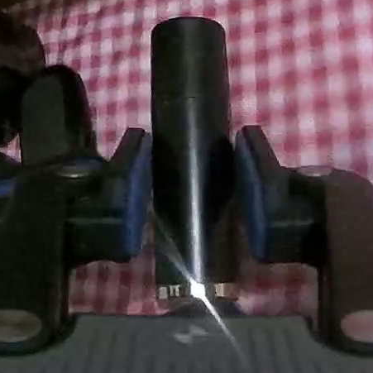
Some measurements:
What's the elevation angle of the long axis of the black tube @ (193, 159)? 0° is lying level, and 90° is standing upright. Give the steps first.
Ends: upper (186, 18); lower (199, 298)
Axis, lower to upper (right, down, forward): (-0.04, -0.94, 0.35)
Up: (-0.56, -0.15, -0.81)
Result: 7°
